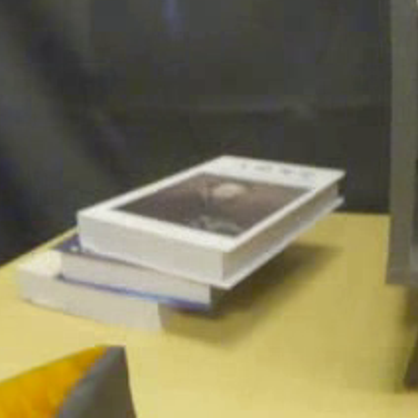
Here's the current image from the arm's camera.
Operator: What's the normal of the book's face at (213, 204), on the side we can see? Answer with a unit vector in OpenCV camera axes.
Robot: [-0.03, -0.93, -0.37]
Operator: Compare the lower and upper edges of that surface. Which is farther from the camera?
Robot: the upper edge
